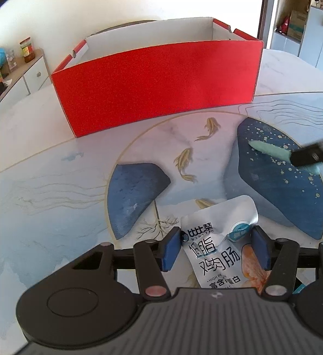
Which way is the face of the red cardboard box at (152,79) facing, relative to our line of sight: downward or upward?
Down
